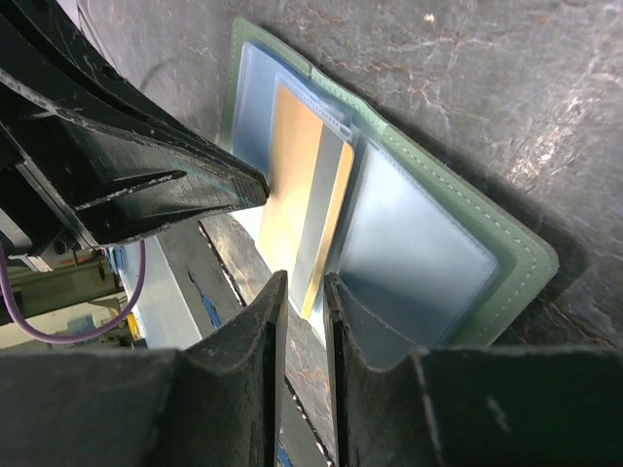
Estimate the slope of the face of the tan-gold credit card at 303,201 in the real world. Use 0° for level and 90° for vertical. 2 degrees.
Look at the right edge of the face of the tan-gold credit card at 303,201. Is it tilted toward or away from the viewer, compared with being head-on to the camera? Toward.
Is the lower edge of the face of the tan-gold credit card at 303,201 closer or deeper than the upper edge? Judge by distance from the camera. Deeper.
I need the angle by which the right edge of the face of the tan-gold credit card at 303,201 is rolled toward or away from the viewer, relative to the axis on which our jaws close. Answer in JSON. {"direction": "toward", "degrees": 57}
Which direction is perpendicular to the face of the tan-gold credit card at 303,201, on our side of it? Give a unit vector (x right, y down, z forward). x=-0.83, y=0.19, z=-0.52
